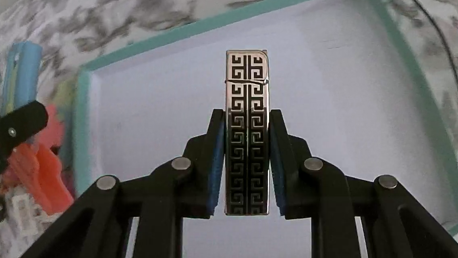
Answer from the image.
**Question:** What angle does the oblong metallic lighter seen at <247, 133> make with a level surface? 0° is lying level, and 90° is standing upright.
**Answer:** 14°

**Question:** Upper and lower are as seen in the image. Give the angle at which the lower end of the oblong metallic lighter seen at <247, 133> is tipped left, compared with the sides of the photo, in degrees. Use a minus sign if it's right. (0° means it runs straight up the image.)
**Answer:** 2

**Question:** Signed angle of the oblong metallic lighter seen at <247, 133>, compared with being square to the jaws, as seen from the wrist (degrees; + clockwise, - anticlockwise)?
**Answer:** 2

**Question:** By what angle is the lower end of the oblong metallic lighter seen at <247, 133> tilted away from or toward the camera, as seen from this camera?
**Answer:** Away from the camera by 4°

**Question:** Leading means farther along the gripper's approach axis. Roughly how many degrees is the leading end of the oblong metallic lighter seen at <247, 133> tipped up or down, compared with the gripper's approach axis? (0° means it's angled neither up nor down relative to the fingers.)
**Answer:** Up by 60°

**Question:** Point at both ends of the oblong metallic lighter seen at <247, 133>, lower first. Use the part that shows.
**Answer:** <245, 215> and <250, 50>

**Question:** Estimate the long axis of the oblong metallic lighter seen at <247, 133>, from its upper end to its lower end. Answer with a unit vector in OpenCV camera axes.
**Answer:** [-0.03, 1.00, 0.05]

